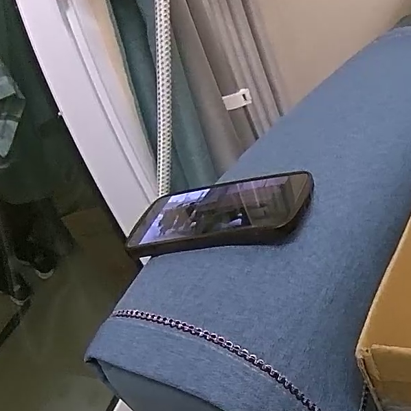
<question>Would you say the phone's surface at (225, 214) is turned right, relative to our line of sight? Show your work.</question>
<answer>Normal (right, down, forward): x=-0.38, y=-0.80, z=-0.46
Result: No.</answer>
